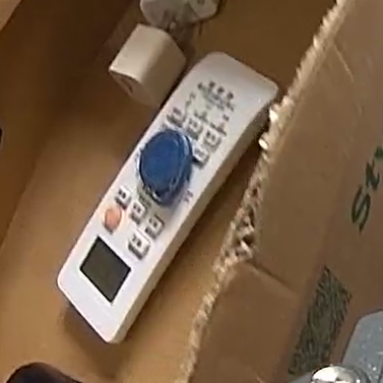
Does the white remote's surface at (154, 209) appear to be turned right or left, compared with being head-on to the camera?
left

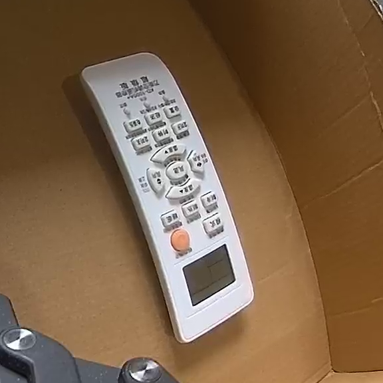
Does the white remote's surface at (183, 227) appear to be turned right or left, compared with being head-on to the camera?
right

